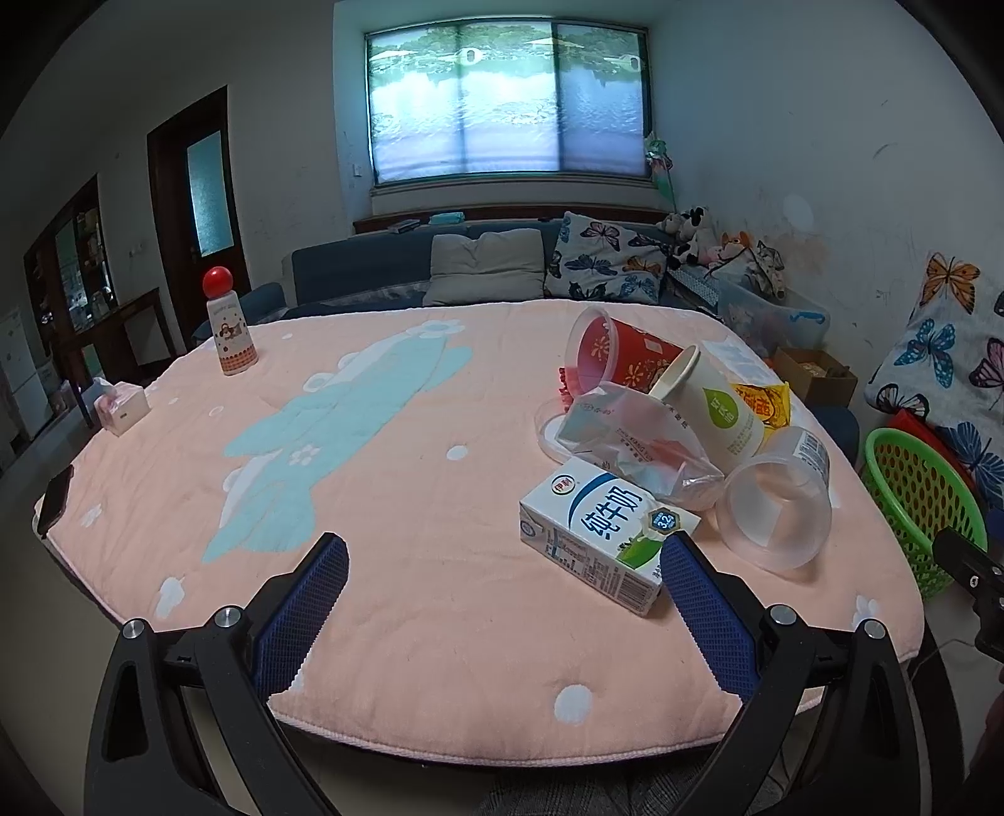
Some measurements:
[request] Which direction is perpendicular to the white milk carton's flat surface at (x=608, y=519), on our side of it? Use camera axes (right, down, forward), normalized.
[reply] x=-0.05, y=-0.85, z=-0.52
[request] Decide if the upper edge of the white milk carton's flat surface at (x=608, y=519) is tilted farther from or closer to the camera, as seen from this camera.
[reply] Farther from the camera
